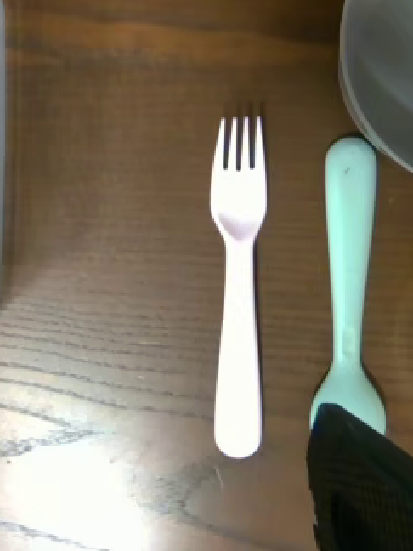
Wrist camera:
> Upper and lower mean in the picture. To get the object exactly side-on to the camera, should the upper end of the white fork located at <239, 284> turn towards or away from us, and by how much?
Turn it away from us by 8 deg.
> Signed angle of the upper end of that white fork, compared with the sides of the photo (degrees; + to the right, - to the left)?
1
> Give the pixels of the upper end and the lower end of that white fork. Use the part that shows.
<241, 117> and <237, 458>
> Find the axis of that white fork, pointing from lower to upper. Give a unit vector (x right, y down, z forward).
[0.01, -0.99, -0.11]
